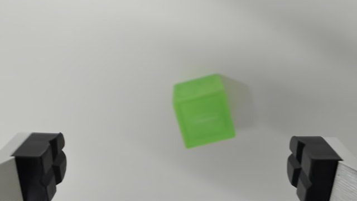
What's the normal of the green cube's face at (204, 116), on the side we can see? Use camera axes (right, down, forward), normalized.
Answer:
[-0.10, 0.33, -0.94]
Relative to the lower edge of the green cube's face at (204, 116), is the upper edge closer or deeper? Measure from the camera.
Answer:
closer
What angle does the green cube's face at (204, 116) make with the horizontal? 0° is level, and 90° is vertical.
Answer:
5 degrees
